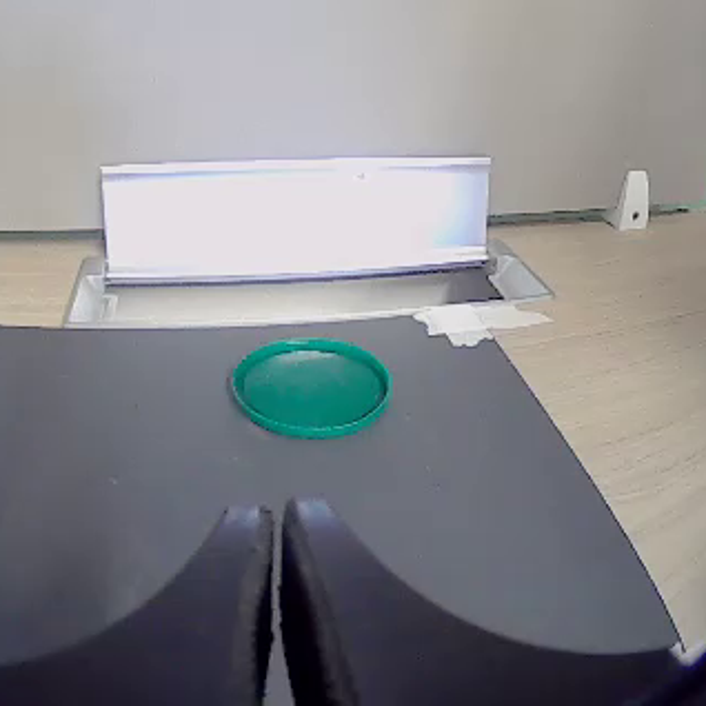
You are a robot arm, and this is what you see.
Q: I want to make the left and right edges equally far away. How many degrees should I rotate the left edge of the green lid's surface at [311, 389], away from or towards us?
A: Turn it 2° away from us
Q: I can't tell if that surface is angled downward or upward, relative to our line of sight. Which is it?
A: Up
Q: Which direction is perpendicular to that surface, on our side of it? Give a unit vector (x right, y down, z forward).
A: x=0.05, y=-0.81, z=-0.59
